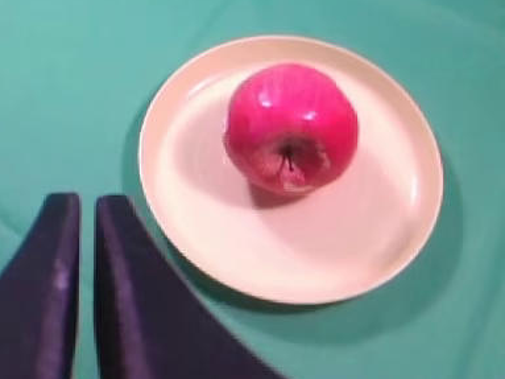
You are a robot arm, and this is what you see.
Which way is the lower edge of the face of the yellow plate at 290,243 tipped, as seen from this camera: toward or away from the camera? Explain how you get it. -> Normal (right, down, forward): (0.09, -0.37, -0.92)
Result: toward the camera
